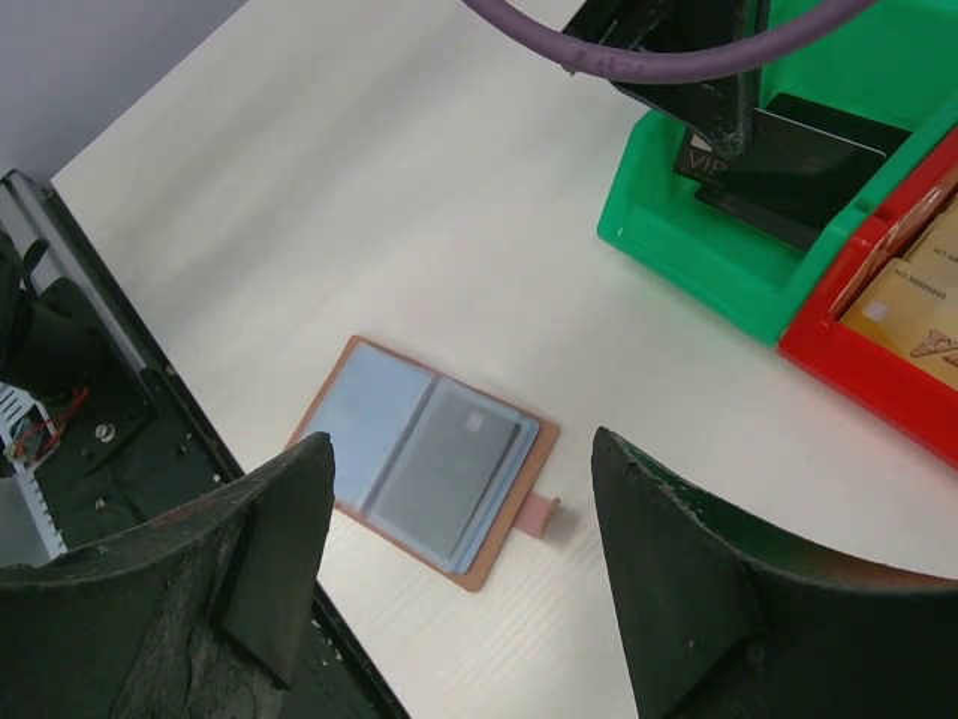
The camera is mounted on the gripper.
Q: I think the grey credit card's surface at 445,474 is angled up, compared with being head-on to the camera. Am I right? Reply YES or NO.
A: YES
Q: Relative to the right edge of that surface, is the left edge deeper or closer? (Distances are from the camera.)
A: deeper
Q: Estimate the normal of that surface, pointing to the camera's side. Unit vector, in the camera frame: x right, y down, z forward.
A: (-0.28, -0.40, -0.87)
